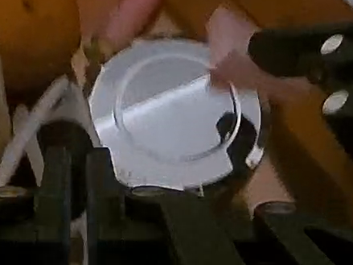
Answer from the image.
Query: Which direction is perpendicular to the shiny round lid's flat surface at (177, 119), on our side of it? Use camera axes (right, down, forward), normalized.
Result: [0.15, -0.46, -0.88]
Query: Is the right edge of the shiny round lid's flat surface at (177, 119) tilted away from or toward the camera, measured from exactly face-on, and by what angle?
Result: away by 10 deg
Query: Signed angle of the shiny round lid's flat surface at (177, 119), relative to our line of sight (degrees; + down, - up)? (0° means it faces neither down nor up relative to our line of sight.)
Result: -29
